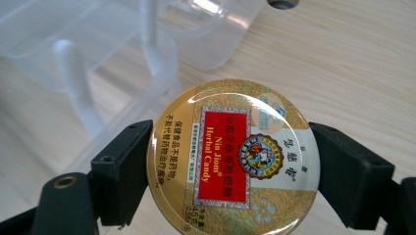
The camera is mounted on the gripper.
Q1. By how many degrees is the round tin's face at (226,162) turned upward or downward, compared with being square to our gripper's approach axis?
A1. upward by 37°

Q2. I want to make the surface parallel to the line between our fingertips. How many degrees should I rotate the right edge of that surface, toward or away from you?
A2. turn it away from me by 2°

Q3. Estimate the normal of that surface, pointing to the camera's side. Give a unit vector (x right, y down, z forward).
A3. (-0.02, -0.33, -0.94)

